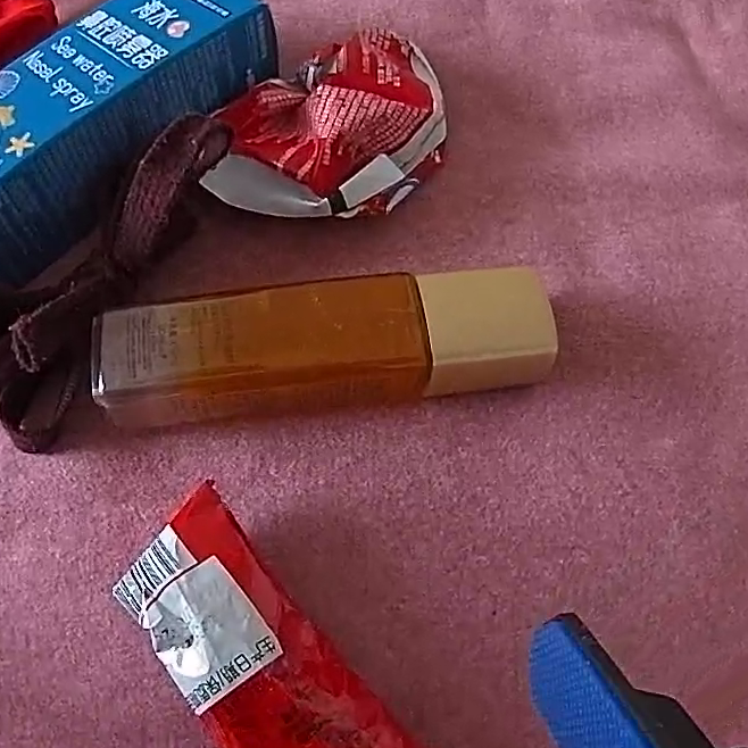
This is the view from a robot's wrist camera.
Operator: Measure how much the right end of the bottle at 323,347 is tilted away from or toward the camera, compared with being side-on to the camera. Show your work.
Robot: Ends: right 555,321; left 90,378
Axis, left to right (right, down, forward): x=0.98, y=-0.12, z=0.14
Result: away by 5°
